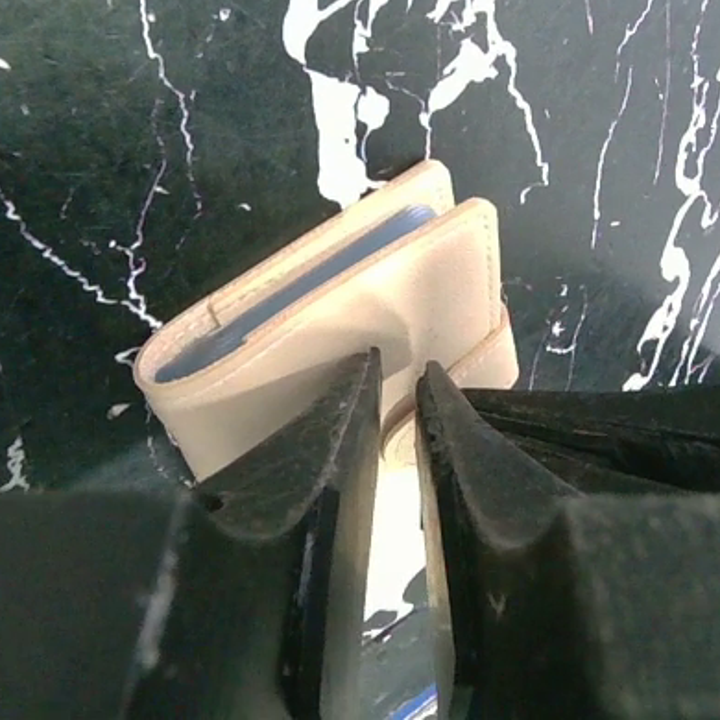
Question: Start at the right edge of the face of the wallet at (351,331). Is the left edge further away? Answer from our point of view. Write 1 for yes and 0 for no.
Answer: 0

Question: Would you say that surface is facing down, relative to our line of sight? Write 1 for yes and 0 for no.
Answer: 1

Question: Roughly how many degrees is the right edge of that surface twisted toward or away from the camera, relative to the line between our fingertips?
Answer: away by 38 degrees

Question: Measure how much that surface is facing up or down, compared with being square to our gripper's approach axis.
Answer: up by 13 degrees

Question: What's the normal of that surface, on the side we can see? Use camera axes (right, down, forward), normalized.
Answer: x=0.58, y=0.54, z=-0.62

